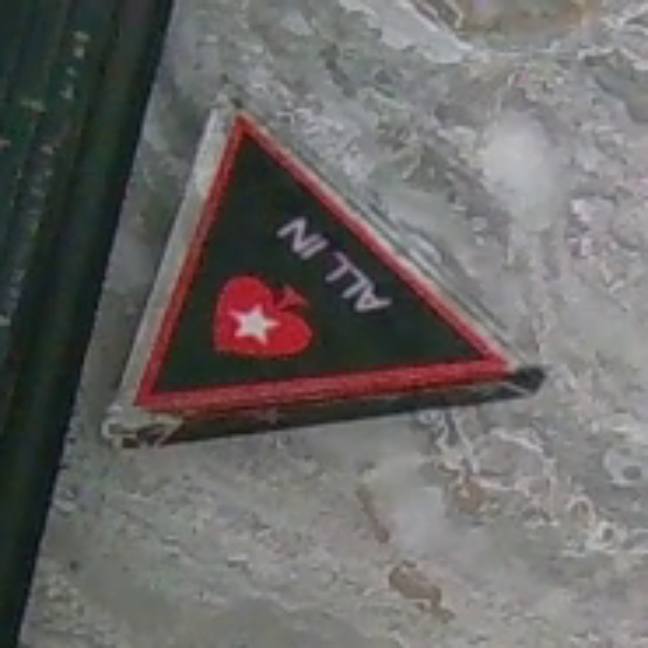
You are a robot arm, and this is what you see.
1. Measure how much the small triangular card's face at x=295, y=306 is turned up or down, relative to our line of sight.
Up by 35 deg
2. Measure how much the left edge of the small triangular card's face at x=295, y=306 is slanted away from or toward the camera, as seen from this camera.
Toward by 7 deg
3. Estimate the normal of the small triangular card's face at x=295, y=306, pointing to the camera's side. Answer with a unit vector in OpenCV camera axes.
x=0.11, y=-0.57, z=-0.82
